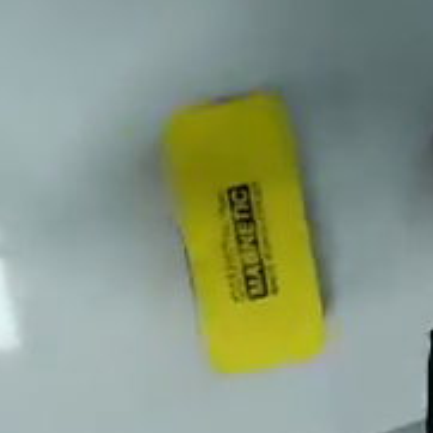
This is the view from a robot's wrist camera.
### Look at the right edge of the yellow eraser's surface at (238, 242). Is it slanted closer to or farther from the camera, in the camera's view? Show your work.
Normal (right, down, forward): [0.10, 0.10, -0.99]
Result: Farther from the camera

